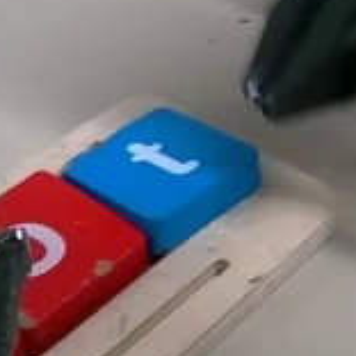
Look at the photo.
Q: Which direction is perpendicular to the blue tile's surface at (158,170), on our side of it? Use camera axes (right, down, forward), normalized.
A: [-0.05, -0.77, -0.63]
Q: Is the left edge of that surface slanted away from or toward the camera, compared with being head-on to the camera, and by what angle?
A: away from the camera by 5 degrees
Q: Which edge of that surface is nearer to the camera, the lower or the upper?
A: the lower edge
